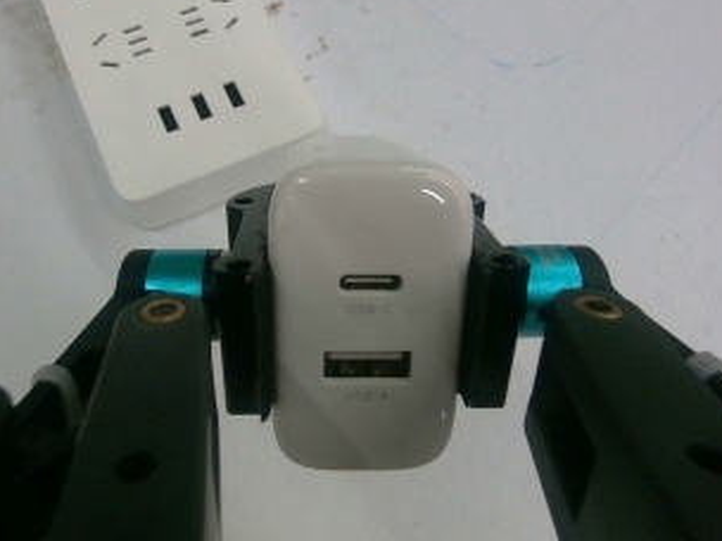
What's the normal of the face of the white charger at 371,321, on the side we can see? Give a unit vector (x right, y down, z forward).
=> [0.10, 0.29, -0.95]
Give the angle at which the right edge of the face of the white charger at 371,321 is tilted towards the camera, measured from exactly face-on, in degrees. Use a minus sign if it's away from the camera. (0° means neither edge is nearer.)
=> -7
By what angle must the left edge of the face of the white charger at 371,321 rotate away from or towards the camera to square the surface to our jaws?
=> 0 degrees.
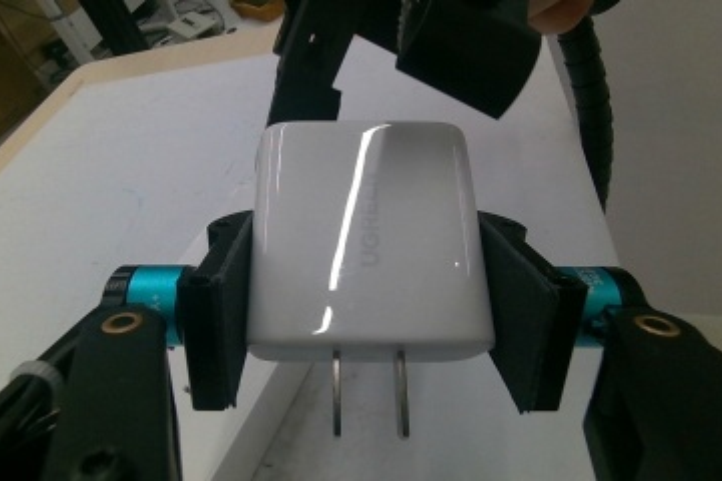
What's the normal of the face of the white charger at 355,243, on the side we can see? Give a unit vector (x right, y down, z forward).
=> [0.06, -0.34, -0.94]
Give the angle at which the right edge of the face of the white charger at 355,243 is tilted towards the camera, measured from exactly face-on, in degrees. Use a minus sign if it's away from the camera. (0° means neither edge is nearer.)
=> -3
